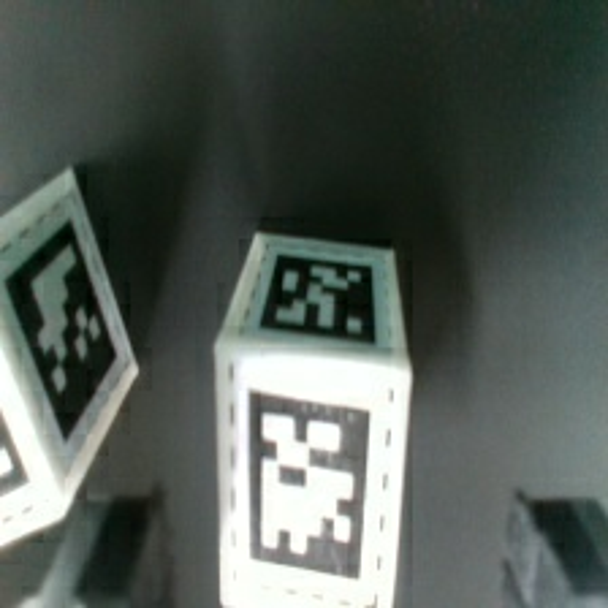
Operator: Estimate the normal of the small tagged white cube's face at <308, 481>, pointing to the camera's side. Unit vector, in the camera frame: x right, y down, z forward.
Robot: [-0.10, 0.40, -0.91]
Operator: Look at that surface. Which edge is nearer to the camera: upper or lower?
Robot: the upper edge
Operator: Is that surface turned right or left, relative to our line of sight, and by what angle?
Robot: left by 7 degrees
